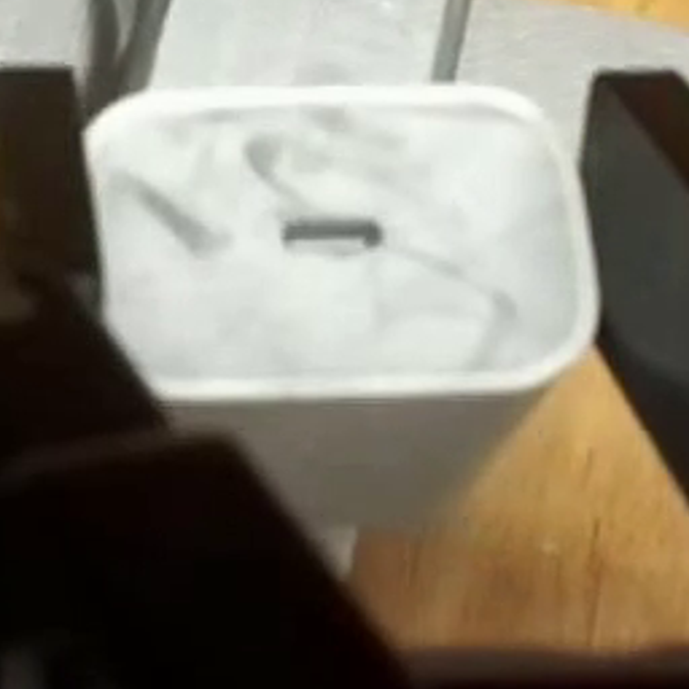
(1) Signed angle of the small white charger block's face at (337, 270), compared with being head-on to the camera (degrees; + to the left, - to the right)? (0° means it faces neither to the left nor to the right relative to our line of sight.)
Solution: -4
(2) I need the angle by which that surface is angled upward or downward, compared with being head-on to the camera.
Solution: 21 degrees up
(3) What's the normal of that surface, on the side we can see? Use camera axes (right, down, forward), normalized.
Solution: [0.07, -0.32, -0.94]
